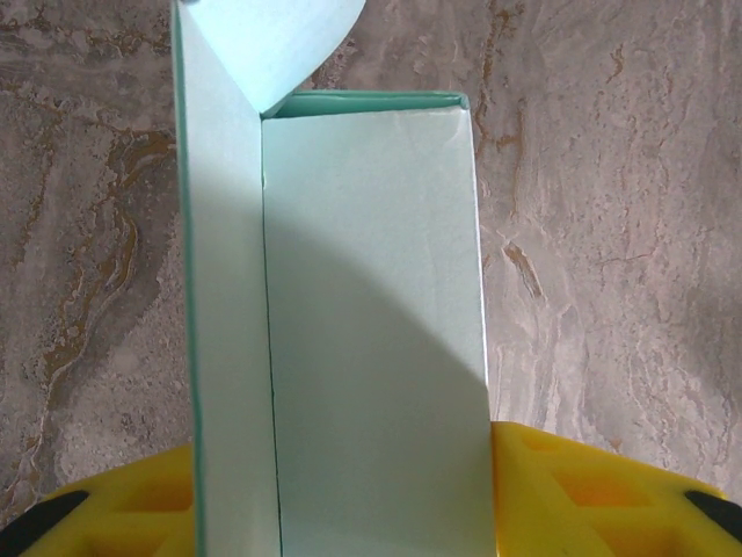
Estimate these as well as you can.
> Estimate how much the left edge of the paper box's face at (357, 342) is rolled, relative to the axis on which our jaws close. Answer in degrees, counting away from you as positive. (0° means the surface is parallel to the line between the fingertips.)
0
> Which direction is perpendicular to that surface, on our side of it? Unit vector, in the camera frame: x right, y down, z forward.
x=-0.04, y=-0.02, z=-1.00
